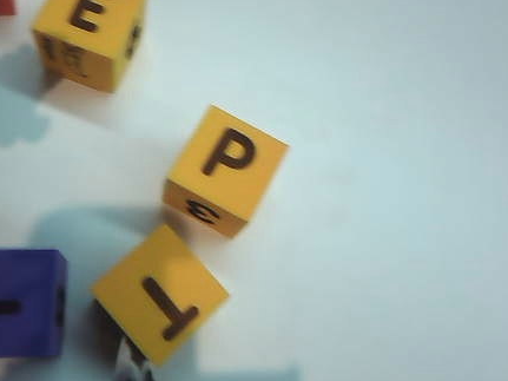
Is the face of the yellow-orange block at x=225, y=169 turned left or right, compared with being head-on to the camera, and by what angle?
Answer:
Right by 10°
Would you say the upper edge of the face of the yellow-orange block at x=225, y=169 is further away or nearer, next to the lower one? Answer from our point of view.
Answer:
Further away
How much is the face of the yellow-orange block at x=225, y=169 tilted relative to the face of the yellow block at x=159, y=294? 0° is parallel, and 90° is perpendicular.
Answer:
0°
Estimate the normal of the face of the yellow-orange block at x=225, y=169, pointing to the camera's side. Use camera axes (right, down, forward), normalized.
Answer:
x=0.21, y=-0.27, z=-0.94
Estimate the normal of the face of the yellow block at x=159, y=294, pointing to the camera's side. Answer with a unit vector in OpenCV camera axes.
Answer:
x=0.21, y=-0.27, z=-0.94
